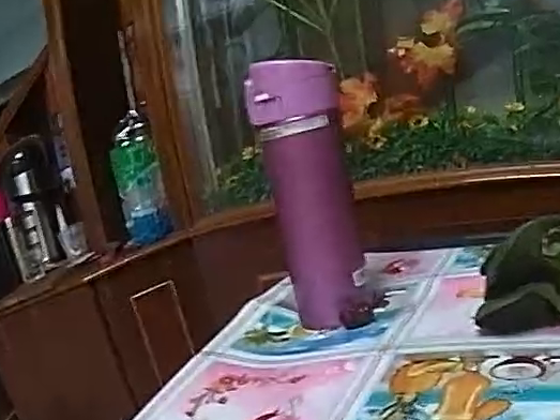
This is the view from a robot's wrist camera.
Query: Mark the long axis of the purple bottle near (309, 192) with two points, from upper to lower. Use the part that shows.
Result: (283, 55) and (340, 330)
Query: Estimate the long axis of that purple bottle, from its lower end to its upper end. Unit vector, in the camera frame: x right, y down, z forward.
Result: x=-0.26, y=-0.96, z=-0.14
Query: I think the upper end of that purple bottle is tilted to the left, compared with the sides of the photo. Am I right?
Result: Yep.
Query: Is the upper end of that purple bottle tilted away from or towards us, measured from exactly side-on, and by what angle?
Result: Towards us by 8 degrees.
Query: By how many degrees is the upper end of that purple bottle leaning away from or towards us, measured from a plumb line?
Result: 0 degrees.
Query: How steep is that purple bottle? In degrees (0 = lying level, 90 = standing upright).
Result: 89 degrees.
